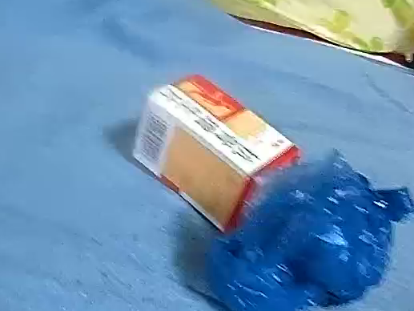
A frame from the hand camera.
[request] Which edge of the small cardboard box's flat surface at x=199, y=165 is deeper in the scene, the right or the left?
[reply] Left.
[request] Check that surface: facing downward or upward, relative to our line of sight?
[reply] Down.
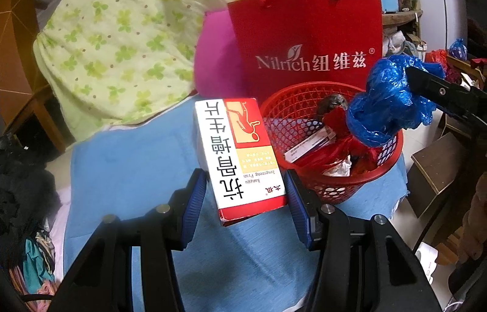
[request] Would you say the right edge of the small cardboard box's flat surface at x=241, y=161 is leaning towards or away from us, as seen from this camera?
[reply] Away.
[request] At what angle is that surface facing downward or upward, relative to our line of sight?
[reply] Up by 20 degrees.
